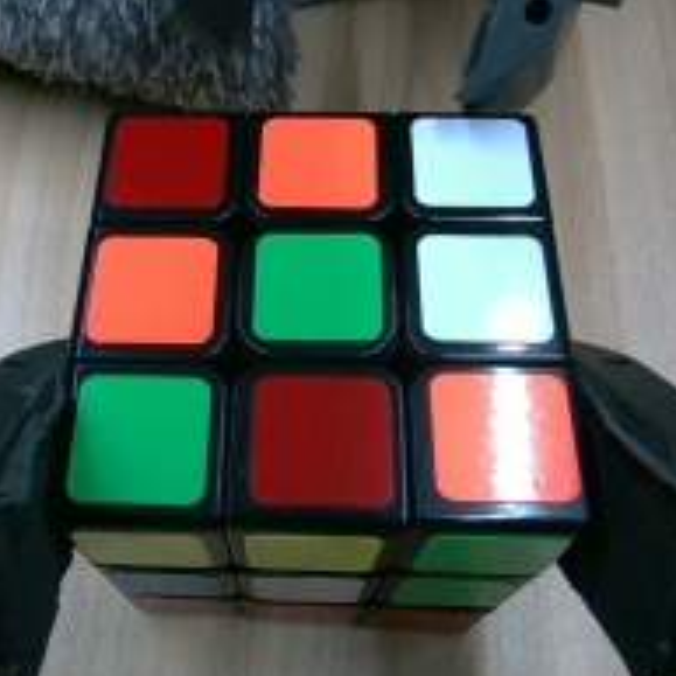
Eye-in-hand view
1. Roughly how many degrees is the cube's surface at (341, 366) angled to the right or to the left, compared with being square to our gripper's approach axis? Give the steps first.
Normal (right, down, forward): [0.06, -0.48, -0.88]
Fingers: [-0.10, -0.22, 0.97]
Result: Left by 3°
